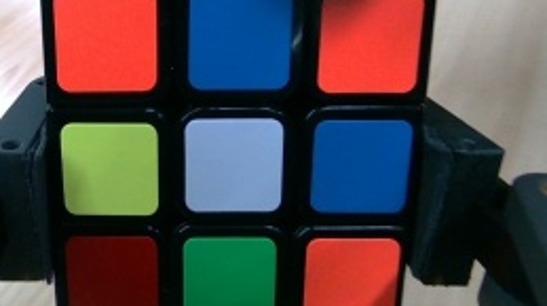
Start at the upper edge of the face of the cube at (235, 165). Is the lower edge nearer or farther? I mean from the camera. Farther
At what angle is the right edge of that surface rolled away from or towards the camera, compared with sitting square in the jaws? 3 deg towards the camera
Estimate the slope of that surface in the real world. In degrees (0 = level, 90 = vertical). 61 deg
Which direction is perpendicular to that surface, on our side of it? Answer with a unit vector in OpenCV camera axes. (0.16, 0.34, -0.93)
